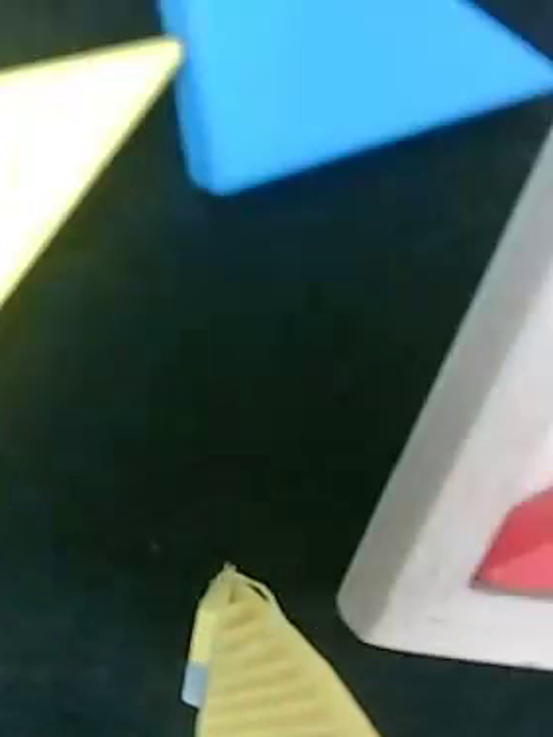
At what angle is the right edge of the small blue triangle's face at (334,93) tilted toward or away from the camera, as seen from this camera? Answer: 24 degrees away from the camera
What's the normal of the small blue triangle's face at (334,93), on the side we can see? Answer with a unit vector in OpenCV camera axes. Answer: x=0.36, y=0.31, z=-0.88
